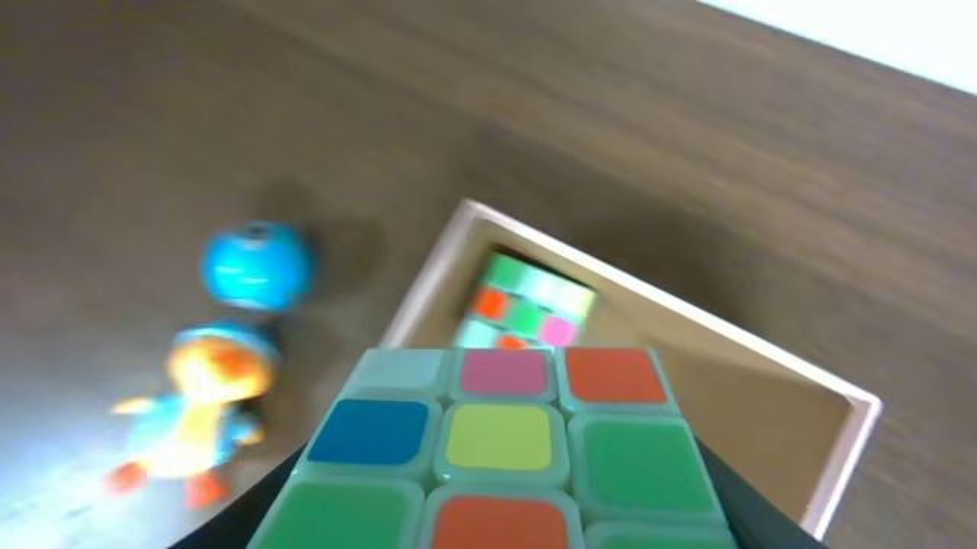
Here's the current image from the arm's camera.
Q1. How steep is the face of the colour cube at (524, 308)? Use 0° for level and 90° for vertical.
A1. 3 degrees.

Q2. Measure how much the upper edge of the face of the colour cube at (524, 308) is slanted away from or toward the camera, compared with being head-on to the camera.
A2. Away by 8 degrees.

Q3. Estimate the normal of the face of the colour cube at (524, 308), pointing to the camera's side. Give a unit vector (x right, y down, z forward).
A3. (-0.13, -0.20, -0.97)

